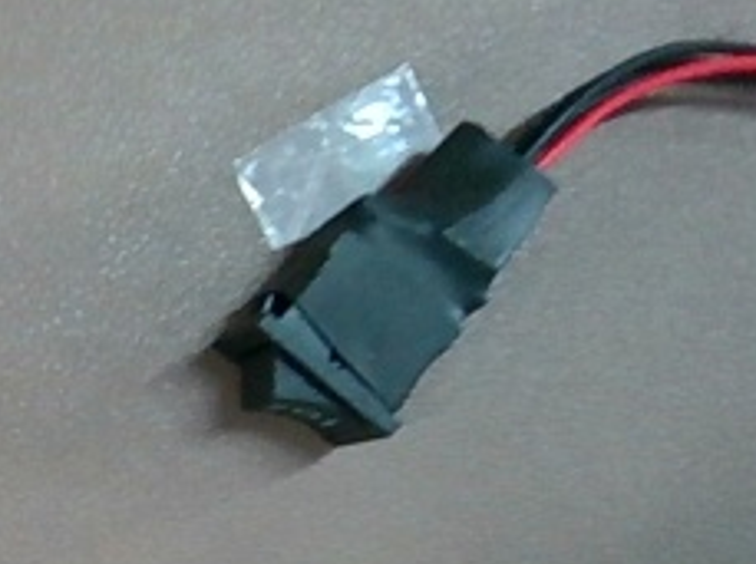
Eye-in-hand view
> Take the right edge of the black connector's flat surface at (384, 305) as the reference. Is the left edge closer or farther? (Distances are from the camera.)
closer
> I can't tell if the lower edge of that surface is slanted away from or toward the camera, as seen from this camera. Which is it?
toward
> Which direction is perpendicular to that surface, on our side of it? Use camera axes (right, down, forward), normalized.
x=0.42, y=-0.17, z=-0.89
